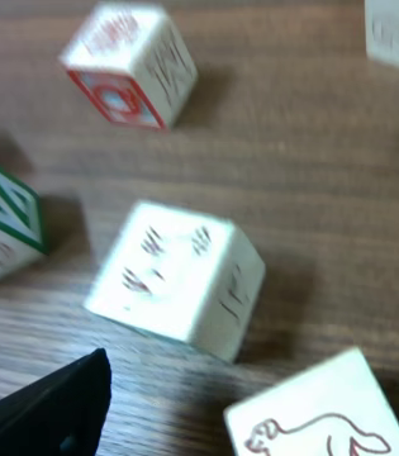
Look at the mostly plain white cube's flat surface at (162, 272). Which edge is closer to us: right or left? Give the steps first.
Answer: Normal (right, down, forward): x=-0.39, y=-0.36, z=-0.85
Result: right
